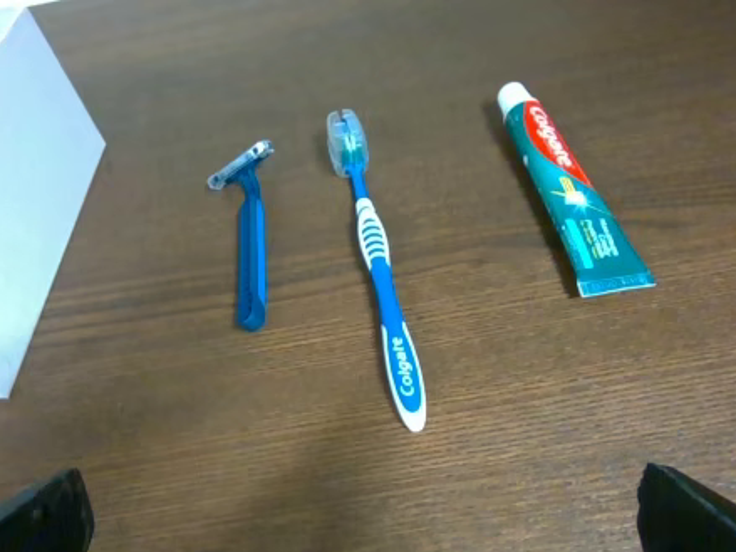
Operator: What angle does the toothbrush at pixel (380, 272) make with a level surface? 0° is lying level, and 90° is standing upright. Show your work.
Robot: Ends: upper (340, 110); lower (419, 431)
Axis, lower to upper (right, down, forward): (-0.17, -0.76, 0.62)
Up: (-0.11, -0.63, -0.77)
Result: 1°.
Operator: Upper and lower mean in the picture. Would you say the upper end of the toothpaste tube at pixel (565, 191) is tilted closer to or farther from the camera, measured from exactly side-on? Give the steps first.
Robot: Ends: upper (506, 85); lower (623, 299)
Axis, lower to upper (right, down, forward): (-0.19, -0.80, 0.57)
Result: Farther from the camera.
